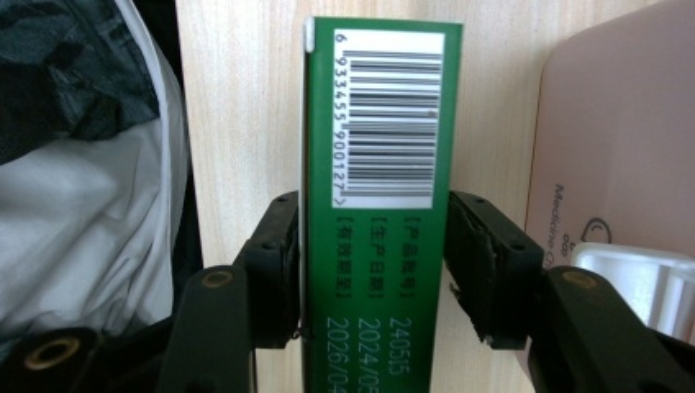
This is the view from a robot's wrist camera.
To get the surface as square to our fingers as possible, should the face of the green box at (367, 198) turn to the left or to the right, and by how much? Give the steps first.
Normal (right, down, forward): x=0.06, y=0.25, z=-0.97
Fingers: x=-0.01, y=-0.31, z=0.95
Result: Turn it 3 deg left.
